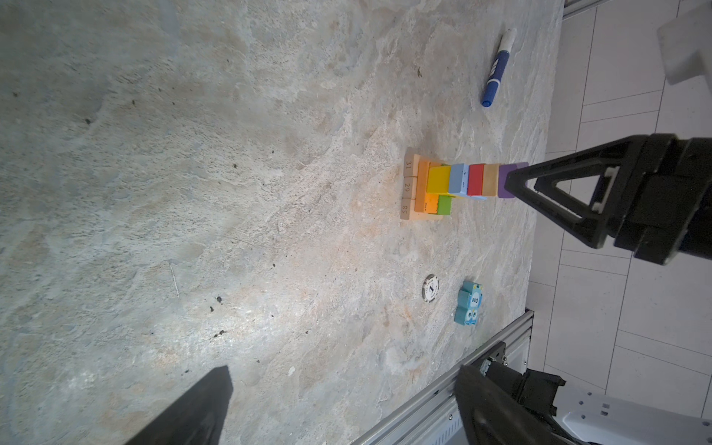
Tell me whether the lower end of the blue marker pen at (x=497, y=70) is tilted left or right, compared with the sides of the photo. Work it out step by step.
Ends: lower (x=485, y=107); upper (x=512, y=28)
Result: Left.
